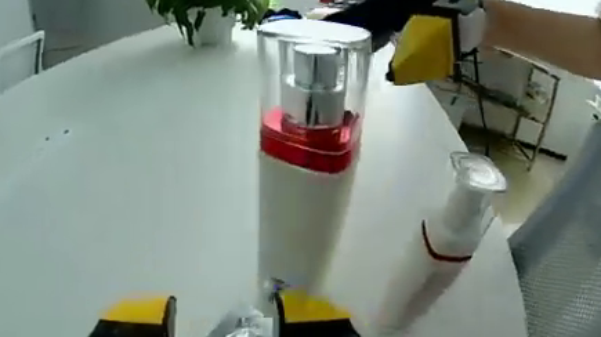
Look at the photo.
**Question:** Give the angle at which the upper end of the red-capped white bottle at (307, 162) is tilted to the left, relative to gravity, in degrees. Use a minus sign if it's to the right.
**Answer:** 0

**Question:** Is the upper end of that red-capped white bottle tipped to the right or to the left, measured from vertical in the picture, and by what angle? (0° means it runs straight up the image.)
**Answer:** Right by 6 deg.

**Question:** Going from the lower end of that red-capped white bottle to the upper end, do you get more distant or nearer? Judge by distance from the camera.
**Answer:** Nearer.

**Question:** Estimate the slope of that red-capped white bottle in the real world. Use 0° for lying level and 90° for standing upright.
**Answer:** 83 deg.

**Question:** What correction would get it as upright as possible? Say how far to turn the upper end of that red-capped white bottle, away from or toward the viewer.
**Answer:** Turn it toward the viewer by 7 deg.

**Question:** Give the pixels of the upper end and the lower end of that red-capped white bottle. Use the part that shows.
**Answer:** (316, 20) and (285, 302)

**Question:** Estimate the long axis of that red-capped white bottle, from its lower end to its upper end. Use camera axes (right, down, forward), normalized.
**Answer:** (0.09, -0.88, -0.46)

